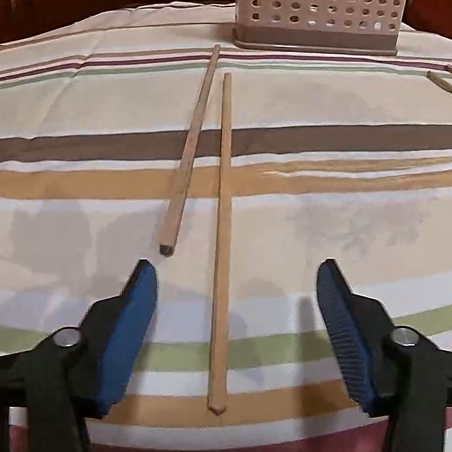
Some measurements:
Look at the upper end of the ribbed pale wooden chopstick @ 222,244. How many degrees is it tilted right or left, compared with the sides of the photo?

Right by 2 degrees

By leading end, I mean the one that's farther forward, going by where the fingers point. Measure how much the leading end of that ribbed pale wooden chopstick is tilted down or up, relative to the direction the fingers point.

Up by 26 degrees

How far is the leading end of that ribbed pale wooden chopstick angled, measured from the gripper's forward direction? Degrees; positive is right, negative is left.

0

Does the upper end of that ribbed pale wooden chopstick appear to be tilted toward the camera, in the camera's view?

No

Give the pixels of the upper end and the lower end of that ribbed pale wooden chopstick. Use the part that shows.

229,72 and 218,414

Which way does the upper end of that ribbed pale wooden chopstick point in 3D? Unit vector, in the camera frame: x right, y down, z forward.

(0.02, -0.75, 0.66)

